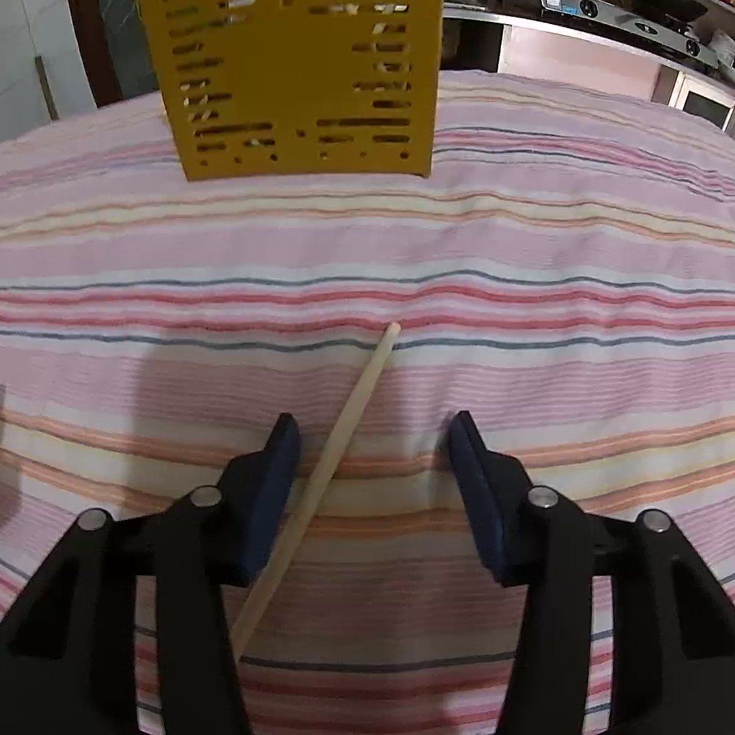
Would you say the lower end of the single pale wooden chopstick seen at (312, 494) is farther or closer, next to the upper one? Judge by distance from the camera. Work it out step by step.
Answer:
Ends: lower (228, 660); upper (395, 322)
Axis, upper to lower (right, down, forward): [-0.39, 0.80, -0.45]
Result: closer
